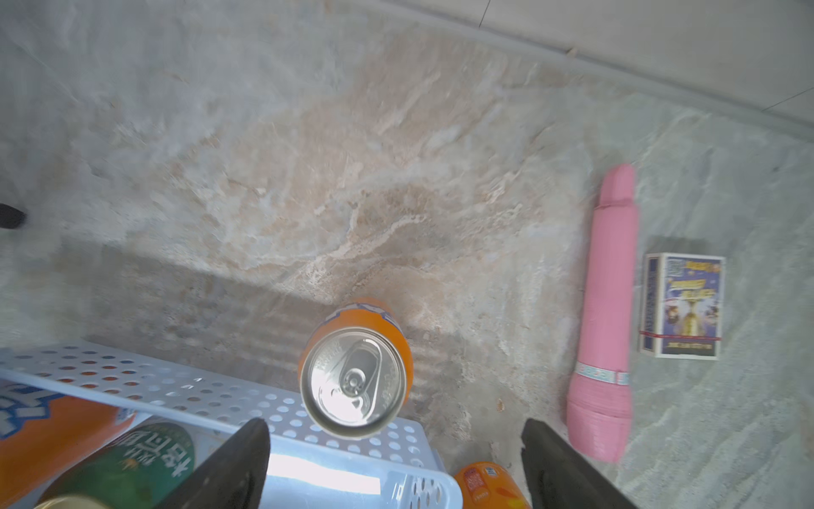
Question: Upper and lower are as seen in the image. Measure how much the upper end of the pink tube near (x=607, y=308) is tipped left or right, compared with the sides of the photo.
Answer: Right by 5 degrees.

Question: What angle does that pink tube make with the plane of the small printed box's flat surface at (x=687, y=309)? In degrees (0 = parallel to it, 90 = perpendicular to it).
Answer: 4 degrees.

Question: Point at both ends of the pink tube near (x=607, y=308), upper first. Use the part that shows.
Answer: (x=619, y=165) and (x=594, y=458)

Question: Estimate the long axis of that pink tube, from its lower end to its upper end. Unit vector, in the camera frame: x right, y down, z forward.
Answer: (0.14, -0.98, 0.13)

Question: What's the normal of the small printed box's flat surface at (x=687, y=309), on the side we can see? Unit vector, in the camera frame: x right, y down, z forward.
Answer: (0.10, -0.05, -0.99)

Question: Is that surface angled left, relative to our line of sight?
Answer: No.

